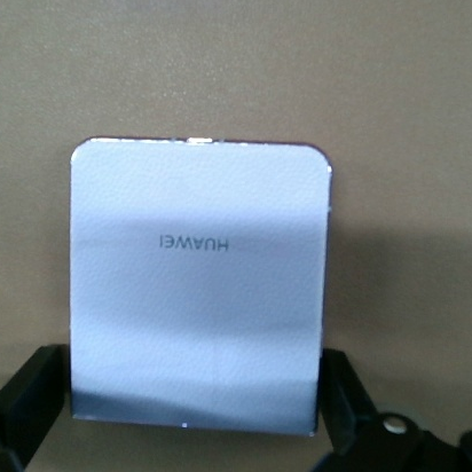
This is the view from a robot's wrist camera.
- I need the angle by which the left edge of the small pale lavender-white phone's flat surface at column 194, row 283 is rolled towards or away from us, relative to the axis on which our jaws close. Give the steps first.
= Normal (right, down, forward): x=-0.02, y=0.16, z=-0.99
Line between the fingertips: x=1.00, y=-0.02, z=0.03
Result: 3° away
